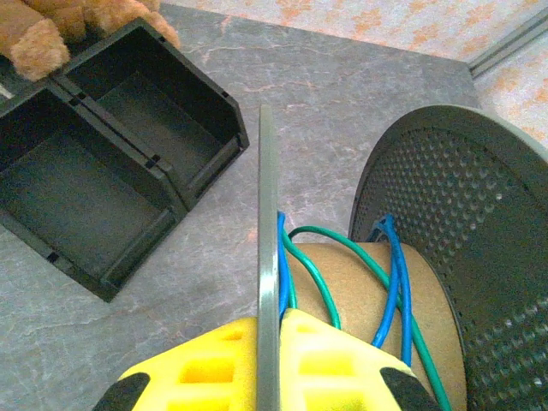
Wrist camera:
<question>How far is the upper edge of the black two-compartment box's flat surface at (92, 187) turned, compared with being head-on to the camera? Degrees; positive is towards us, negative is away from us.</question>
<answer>-19</answer>
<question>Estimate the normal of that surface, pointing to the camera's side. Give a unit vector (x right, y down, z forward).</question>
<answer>(0.40, -0.28, -0.87)</answer>
